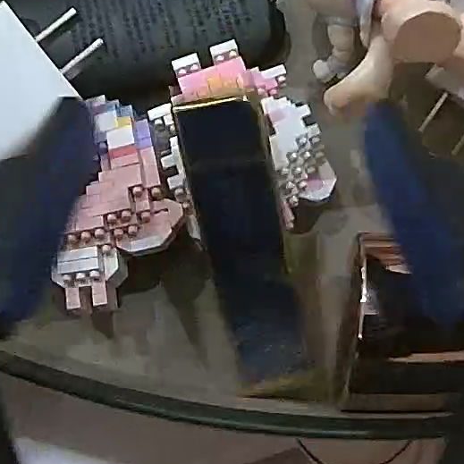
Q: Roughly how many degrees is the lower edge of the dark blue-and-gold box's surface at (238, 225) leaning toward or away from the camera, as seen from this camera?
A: 7° away from the camera
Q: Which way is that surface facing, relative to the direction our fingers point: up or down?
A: up
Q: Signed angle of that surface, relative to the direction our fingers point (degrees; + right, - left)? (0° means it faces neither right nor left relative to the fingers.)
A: -2
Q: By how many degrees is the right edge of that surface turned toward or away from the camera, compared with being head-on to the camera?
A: 0°
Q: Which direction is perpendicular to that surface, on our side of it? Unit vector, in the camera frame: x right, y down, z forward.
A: x=-0.02, y=0.14, z=-0.99
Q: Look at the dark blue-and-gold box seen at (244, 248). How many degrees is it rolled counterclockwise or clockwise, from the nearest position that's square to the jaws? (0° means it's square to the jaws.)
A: 15° counterclockwise
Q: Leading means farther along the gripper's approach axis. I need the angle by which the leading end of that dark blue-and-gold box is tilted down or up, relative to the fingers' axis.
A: 55° up
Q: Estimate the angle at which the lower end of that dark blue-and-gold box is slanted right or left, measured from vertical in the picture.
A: 13° right
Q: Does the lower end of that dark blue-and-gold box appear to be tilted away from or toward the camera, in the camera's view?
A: away from the camera
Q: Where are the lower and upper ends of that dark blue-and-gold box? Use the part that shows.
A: (279, 393) and (211, 99)
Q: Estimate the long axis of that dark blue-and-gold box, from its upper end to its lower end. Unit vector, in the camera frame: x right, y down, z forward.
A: x=0.22, y=0.97, z=0.13
